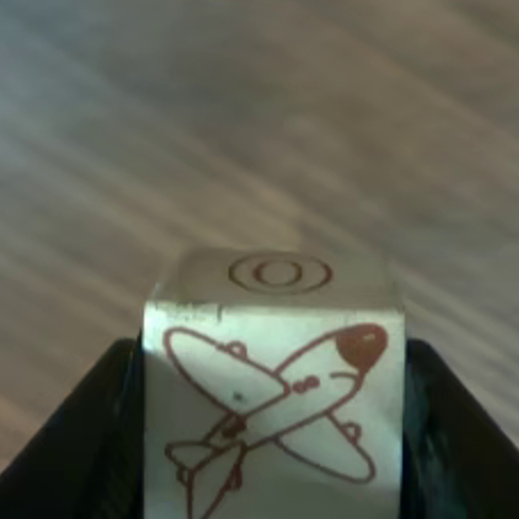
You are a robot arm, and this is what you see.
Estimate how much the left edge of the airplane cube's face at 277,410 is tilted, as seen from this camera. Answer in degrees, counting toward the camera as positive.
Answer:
-3
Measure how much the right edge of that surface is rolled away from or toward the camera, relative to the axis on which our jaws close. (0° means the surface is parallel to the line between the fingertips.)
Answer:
2 degrees toward the camera
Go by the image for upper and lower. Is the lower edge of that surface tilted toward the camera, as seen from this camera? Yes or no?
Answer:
No
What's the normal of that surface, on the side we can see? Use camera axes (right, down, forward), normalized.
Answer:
(-0.07, 0.26, -0.96)
